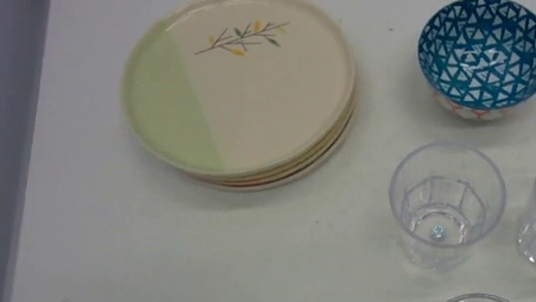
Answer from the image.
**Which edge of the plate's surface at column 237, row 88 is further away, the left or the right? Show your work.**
Normal (right, down, forward): [-0.23, -0.54, -0.81]
Result: Left.

